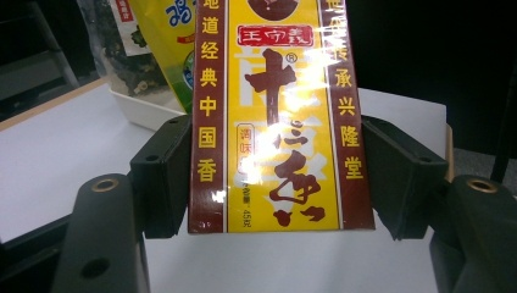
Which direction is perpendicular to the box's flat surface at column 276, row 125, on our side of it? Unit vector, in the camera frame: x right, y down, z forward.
(0.04, -0.29, -0.95)
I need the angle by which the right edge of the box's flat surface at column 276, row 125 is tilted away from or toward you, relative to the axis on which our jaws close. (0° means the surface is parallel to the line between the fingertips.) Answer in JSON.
{"direction": "away", "degrees": 2}
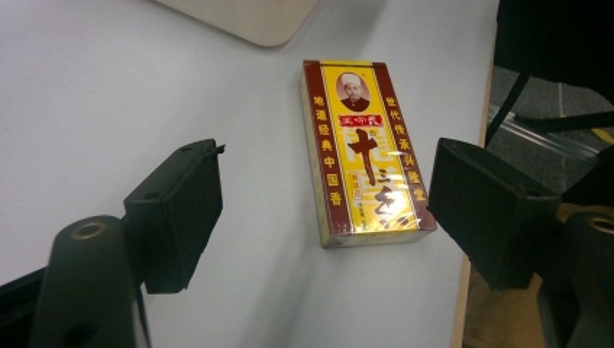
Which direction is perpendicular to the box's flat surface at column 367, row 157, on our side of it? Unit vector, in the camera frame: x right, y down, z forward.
(0.16, -0.46, -0.87)
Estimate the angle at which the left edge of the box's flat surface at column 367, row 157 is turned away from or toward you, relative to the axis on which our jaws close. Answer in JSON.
{"direction": "toward", "degrees": 9}
